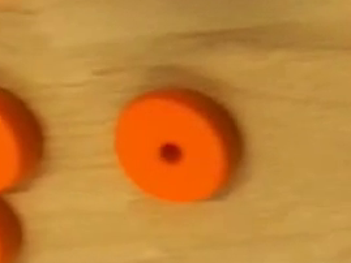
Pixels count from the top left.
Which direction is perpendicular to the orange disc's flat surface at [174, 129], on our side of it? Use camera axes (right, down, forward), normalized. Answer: [-0.44, 0.36, -0.82]
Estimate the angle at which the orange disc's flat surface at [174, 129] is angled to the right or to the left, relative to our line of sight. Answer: To the left by 28°
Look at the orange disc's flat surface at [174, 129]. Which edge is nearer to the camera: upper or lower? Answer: The upper edge
